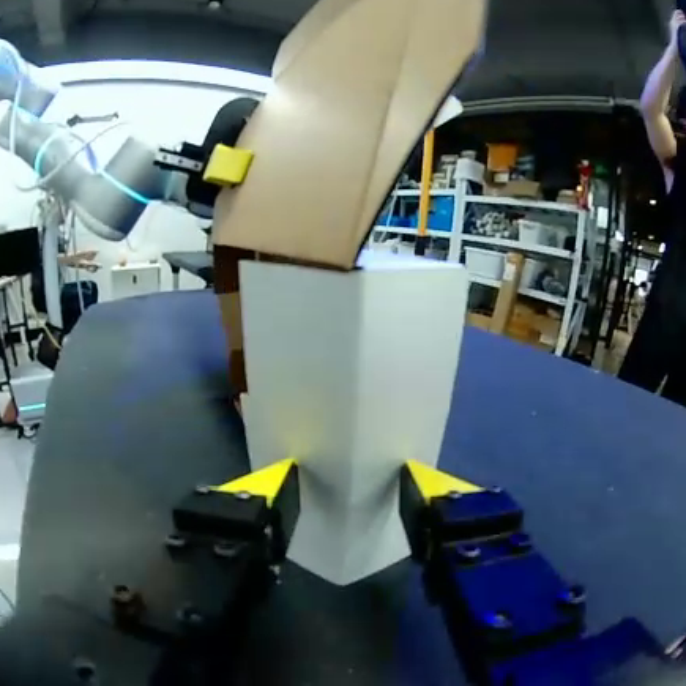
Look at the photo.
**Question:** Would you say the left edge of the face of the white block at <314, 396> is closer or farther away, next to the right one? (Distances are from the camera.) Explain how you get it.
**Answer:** Normal (right, down, forward): (-0.60, 0.16, -0.78)
Result: farther away

